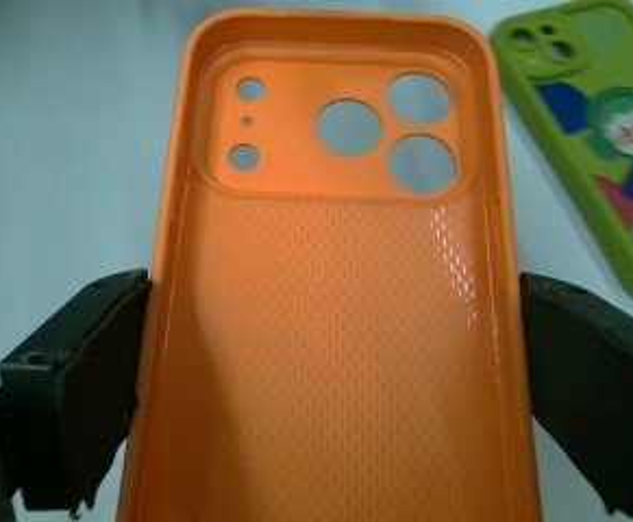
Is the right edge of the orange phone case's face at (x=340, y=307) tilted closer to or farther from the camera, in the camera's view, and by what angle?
Farther from the camera by 6°.
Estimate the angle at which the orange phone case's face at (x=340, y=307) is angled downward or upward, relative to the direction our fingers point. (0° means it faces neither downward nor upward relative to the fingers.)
Upward by 37°.
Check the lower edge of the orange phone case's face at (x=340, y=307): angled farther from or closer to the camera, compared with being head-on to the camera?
Closer to the camera.
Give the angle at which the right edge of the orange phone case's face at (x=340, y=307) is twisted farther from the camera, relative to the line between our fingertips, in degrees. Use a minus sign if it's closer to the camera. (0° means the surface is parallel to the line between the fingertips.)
-1
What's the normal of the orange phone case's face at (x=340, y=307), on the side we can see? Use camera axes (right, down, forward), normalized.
[0.06, -0.33, -0.94]
